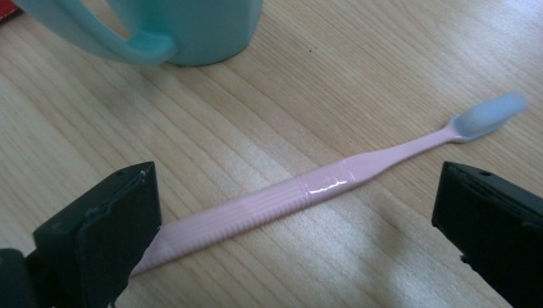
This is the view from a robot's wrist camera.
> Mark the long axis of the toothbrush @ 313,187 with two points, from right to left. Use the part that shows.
527,105 and 128,258
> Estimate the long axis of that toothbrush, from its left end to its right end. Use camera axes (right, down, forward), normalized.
[0.93, -0.33, 0.14]
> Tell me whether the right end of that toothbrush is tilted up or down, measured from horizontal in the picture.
Up
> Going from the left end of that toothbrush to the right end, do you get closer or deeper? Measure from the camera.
Deeper
